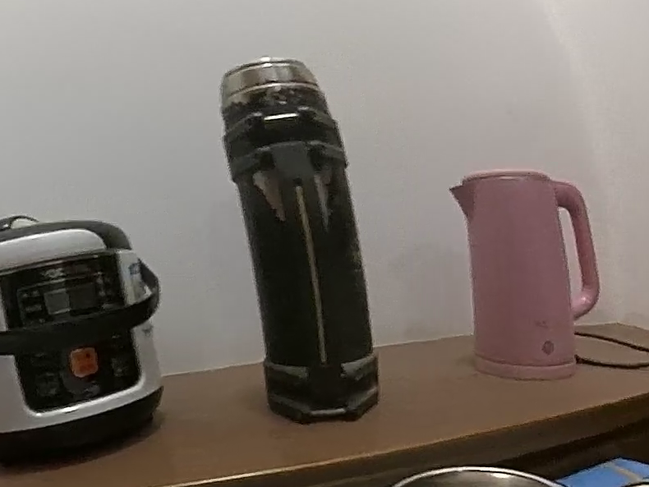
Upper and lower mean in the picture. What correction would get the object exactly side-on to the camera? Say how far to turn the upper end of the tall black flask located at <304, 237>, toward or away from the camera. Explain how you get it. Ends: upper <263, 58>; lower <323, 421>
Axis, lower to upper (right, down, forward): [-0.12, -0.99, 0.06]
Result: turn it toward the camera by 5 degrees
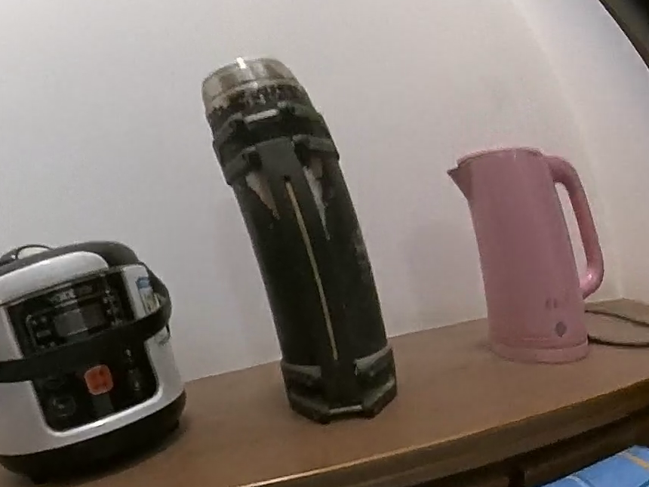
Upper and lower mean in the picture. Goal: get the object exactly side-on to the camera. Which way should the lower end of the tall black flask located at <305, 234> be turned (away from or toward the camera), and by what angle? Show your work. Ends: lower <344, 419>; upper <236, 59>
Axis, upper to lower (right, down, forward): [0.23, 0.97, -0.03]
Result: turn it away from the camera by 4 degrees
